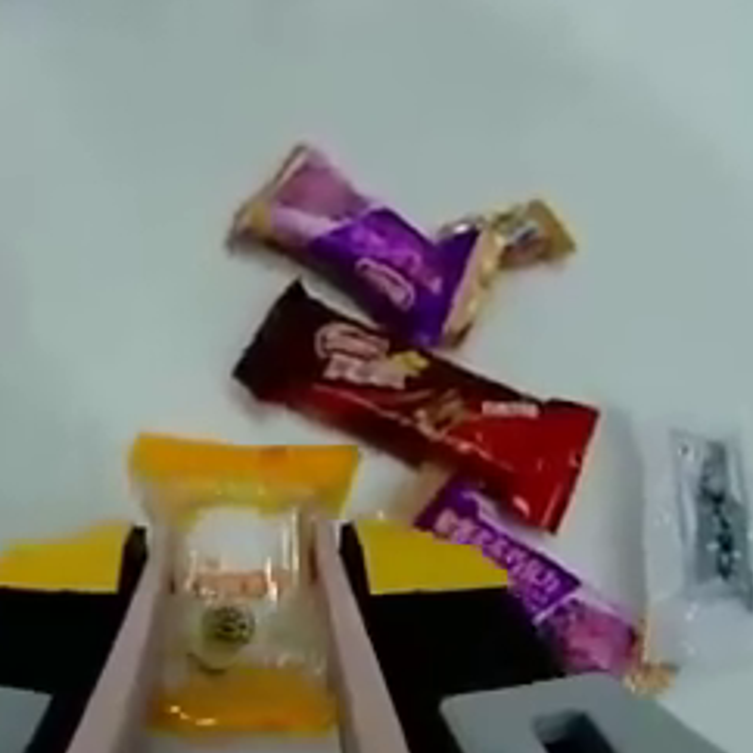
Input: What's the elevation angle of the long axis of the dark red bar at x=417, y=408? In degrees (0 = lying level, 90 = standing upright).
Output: 1 degree
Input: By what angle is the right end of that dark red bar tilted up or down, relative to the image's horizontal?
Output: 24 degrees down
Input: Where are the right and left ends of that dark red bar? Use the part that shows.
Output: x=581, y=479 and x=253, y=331
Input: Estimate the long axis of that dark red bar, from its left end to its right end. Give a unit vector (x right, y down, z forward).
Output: x=0.90, y=0.42, z=-0.11
